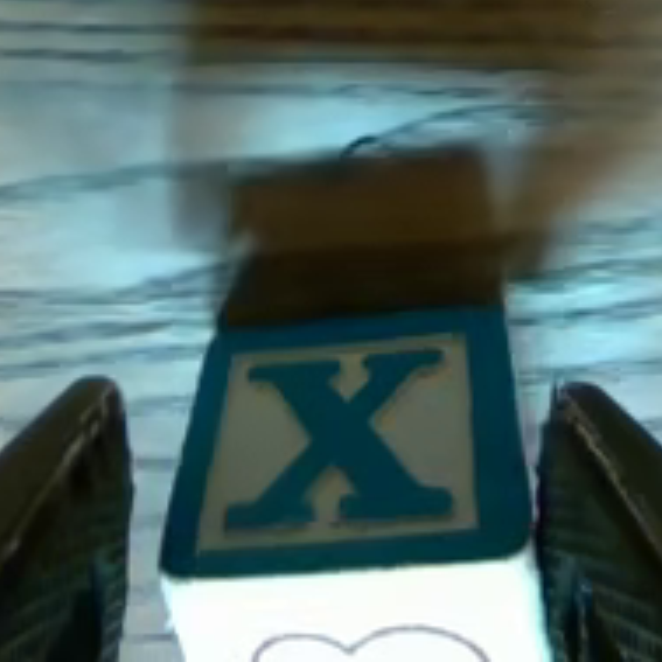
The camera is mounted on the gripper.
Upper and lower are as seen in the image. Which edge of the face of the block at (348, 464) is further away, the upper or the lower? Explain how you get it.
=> Normal (right, down, forward): (-0.15, -0.74, -0.66)
Result: upper
